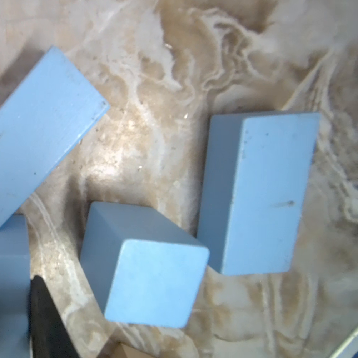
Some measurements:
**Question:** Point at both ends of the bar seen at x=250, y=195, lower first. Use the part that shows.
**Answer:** x=238, y=280 and x=261, y=112

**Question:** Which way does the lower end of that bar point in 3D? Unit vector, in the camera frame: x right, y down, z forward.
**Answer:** (-0.09, 0.95, 0.29)

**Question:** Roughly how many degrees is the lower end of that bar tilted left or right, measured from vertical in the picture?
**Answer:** 8° left

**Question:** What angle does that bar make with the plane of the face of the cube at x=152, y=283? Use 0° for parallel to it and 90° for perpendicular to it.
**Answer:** 0°

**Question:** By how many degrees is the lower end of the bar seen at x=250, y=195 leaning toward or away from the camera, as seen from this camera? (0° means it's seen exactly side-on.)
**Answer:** 19° away

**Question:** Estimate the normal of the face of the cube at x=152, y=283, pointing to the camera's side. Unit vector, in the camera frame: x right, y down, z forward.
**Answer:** (0.57, 0.29, -0.77)

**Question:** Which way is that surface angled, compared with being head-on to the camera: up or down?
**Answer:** Down

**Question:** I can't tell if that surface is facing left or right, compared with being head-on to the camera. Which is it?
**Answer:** Right

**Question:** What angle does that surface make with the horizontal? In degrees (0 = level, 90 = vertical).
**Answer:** 0°

